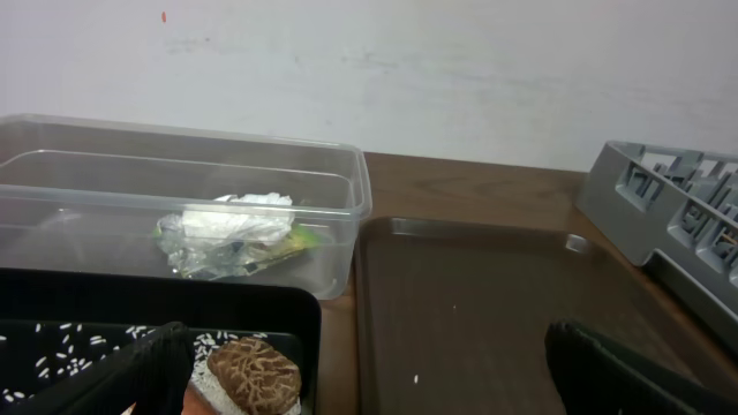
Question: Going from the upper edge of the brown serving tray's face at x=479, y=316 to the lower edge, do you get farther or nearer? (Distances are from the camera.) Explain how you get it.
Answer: Normal (right, down, forward): (0.14, -0.85, -0.52)
Result: Nearer

